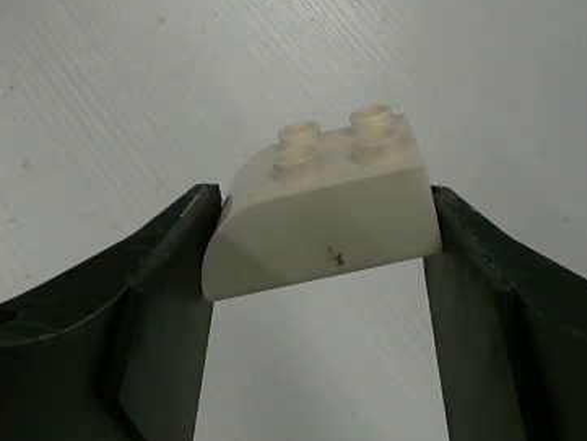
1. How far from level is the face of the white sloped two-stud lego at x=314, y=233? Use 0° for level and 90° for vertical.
24°
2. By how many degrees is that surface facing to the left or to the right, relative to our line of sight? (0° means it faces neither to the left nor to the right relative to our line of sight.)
To the left by 4°
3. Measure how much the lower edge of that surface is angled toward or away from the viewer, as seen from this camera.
Away from the viewer by 24°
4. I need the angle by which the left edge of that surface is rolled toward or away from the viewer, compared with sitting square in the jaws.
Away from the viewer by 2°
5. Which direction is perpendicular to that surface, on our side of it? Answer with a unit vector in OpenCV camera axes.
[-0.09, 0.39, -0.92]
